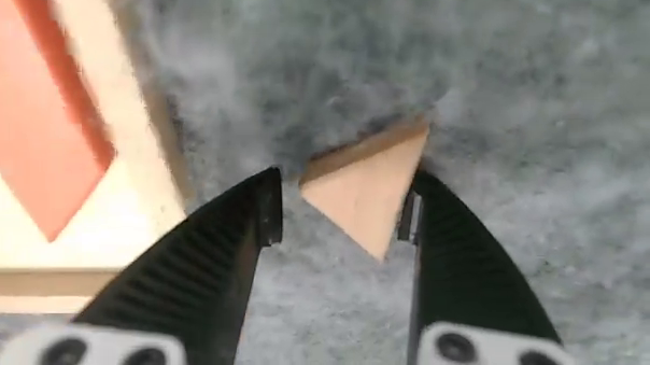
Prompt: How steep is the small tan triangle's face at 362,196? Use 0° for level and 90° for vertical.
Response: 6°

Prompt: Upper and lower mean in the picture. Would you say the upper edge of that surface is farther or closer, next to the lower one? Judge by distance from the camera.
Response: closer

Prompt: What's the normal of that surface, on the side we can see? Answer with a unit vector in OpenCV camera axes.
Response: [-0.03, 0.65, -0.76]

